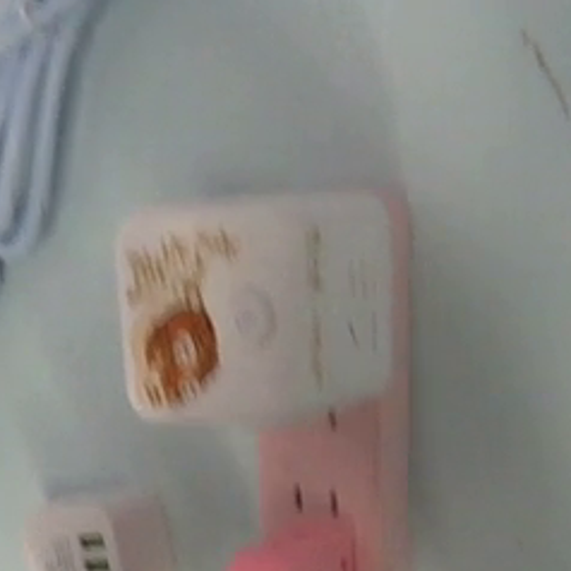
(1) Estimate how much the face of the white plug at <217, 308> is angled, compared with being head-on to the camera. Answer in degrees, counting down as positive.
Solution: 6
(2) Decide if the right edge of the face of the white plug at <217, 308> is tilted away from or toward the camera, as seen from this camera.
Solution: toward
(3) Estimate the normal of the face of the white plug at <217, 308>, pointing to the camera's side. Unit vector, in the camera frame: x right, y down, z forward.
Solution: (-0.49, 0.07, -0.87)
